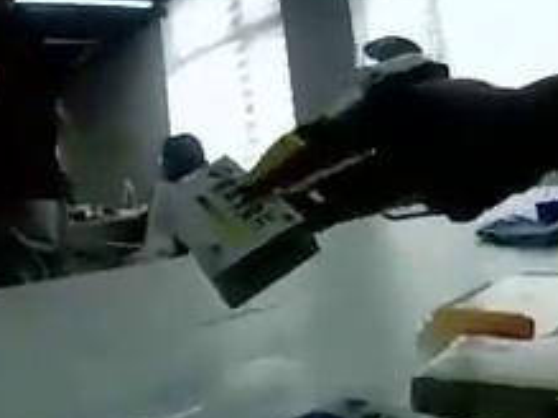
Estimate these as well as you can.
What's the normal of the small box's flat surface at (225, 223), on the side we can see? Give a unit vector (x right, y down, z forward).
(-0.37, -0.72, -0.58)
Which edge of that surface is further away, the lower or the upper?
upper
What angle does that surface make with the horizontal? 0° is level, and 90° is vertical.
37°
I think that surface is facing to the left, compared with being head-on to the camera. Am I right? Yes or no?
yes
